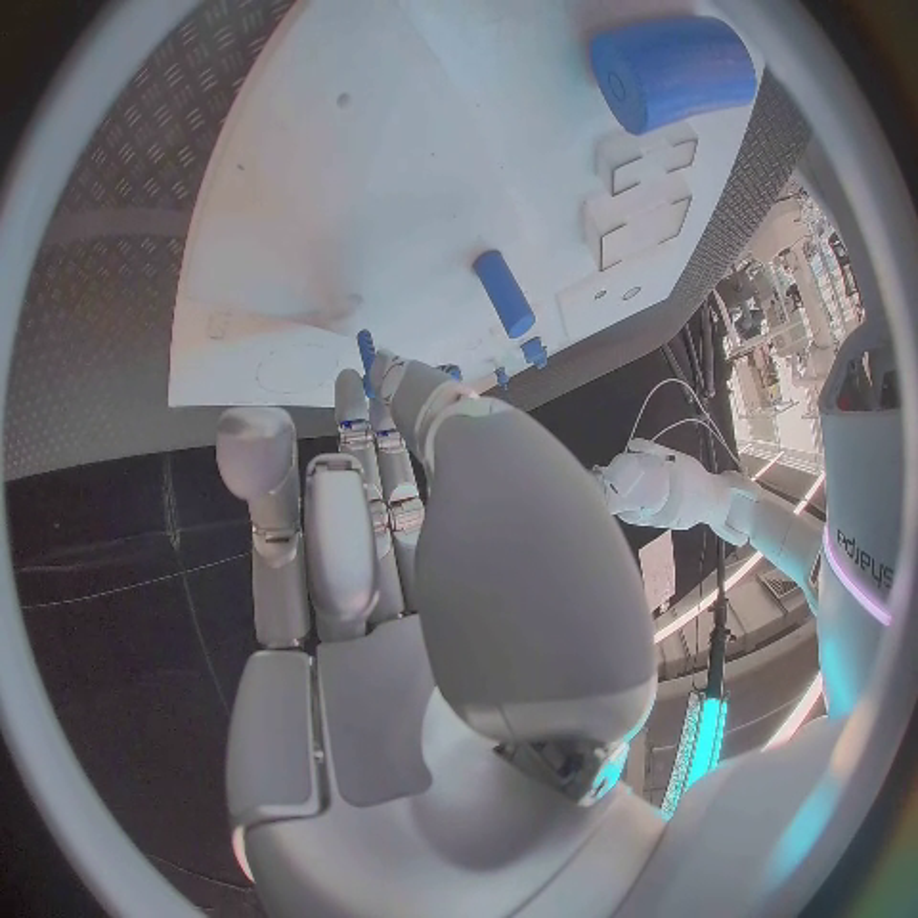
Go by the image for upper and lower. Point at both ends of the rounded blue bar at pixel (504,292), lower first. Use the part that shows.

(523,333) and (484,252)

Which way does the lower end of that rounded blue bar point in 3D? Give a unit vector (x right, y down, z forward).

x=0.35, y=0.92, z=-0.19

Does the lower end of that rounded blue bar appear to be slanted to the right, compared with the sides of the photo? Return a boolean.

True

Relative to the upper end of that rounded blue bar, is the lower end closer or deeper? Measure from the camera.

Closer

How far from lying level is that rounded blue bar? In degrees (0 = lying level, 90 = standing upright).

81 deg

